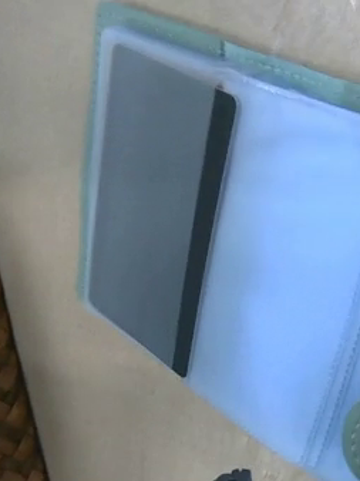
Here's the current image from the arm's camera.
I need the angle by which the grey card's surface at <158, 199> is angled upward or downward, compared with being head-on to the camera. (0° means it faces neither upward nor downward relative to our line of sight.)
Downward by 8°.
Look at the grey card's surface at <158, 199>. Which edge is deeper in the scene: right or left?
The left edge.
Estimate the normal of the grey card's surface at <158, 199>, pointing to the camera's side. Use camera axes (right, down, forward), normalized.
x=-0.76, y=0.13, z=-0.64
